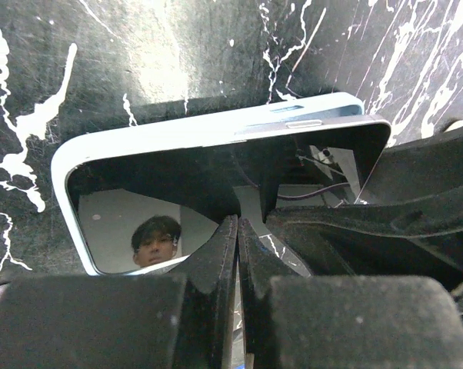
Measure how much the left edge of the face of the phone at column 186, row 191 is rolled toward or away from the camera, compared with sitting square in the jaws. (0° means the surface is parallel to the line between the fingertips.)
Toward by 24 deg
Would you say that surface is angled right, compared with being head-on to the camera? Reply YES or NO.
YES
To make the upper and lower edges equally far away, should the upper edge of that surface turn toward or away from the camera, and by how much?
Turn it away from the camera by 38 deg
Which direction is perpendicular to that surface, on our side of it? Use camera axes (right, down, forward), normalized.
[0.38, 0.58, -0.72]
